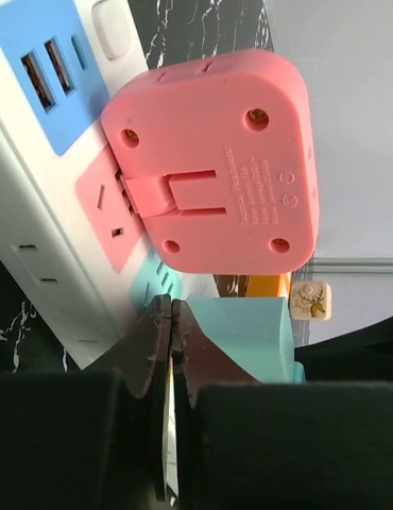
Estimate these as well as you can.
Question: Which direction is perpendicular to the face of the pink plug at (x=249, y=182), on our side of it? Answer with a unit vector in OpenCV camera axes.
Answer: [-0.30, 0.66, -0.69]

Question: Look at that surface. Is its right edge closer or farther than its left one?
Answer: Closer.

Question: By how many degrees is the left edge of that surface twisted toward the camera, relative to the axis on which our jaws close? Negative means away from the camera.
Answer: -19

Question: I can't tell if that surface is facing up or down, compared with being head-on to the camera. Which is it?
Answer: Down.

